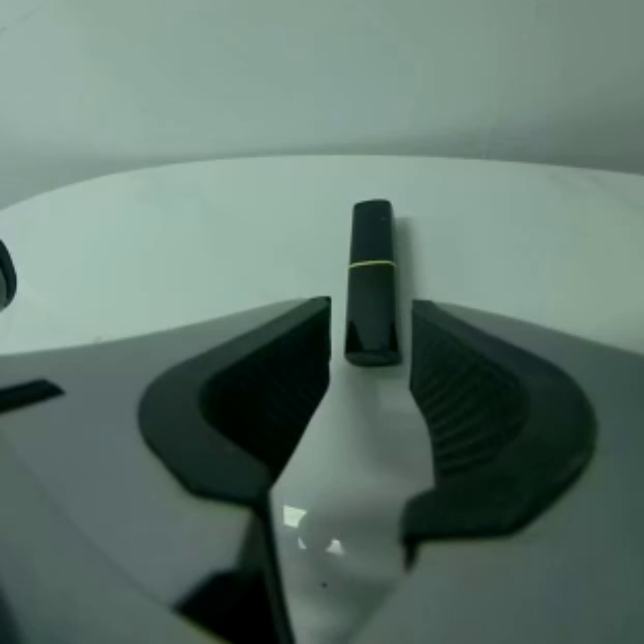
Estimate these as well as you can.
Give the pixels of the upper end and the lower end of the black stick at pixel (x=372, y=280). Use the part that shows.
(x=374, y=199) and (x=370, y=365)
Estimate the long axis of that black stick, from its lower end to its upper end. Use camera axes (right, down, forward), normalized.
x=0.11, y=-0.94, z=0.32
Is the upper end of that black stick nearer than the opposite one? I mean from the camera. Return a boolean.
False
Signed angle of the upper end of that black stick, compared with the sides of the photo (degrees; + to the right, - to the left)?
1
